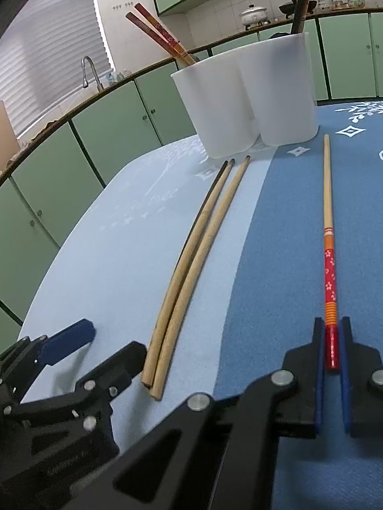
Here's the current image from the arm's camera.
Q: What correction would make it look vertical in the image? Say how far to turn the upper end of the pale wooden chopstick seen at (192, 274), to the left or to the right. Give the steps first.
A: Ends: upper (250, 156); lower (155, 399)
Result: Turn it 21 degrees left.
